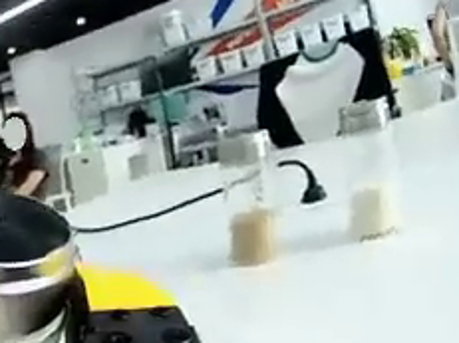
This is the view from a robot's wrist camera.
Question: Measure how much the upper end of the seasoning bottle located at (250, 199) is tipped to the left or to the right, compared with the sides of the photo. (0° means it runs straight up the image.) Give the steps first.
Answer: Ends: upper (244, 133); lower (251, 265)
Result: 3 deg to the left

